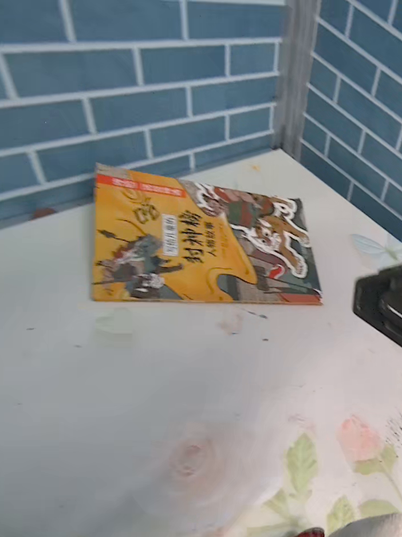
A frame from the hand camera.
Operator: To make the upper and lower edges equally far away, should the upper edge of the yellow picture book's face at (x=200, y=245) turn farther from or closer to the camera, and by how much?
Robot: Turn it 42° closer to the camera
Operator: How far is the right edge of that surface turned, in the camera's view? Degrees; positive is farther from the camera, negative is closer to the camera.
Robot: 2
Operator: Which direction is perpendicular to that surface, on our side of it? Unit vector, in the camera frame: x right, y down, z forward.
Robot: [0.02, -0.64, -0.77]
